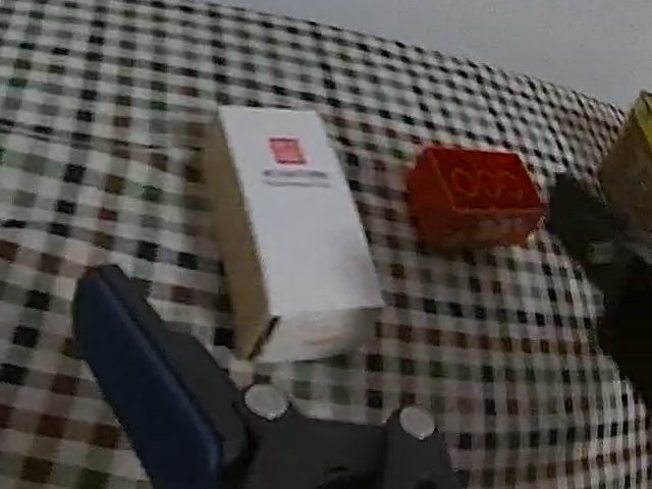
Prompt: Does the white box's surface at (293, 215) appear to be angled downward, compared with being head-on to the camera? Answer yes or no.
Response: no

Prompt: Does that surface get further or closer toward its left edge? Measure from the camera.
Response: closer

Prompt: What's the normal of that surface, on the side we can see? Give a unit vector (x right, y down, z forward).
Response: [0.44, -0.59, -0.68]

